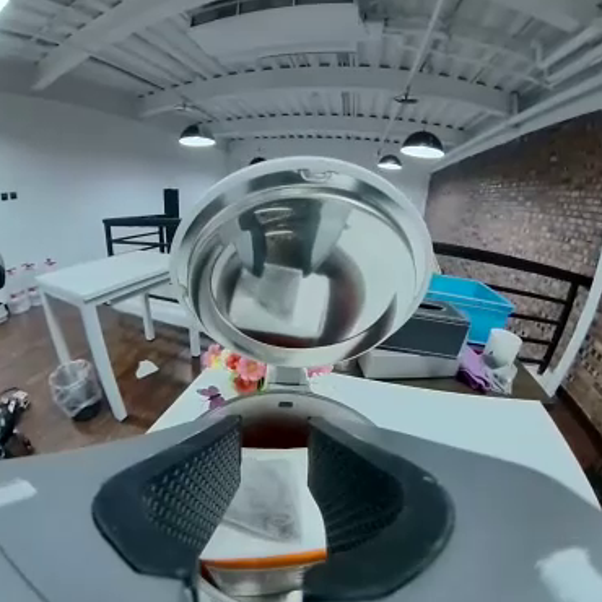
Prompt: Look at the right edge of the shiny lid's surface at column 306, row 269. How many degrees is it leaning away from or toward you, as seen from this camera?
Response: away by 3 degrees

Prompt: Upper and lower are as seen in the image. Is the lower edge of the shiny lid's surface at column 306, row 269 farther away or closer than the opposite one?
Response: farther away

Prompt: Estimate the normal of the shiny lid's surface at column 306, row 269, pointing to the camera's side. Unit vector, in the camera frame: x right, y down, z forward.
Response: [0.02, 0.69, -0.73]

